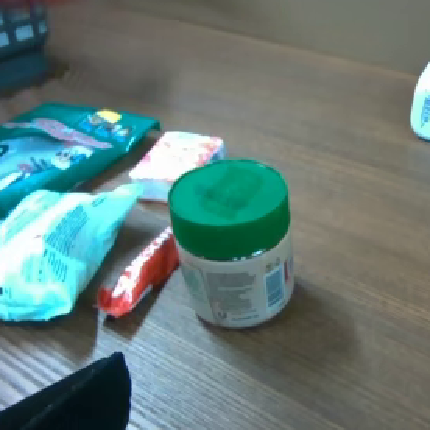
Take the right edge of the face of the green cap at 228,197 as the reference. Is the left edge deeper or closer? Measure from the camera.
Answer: deeper
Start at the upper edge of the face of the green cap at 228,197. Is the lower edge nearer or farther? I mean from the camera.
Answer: nearer
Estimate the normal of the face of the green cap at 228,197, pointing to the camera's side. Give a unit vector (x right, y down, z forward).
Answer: (-0.13, -0.78, -0.61)
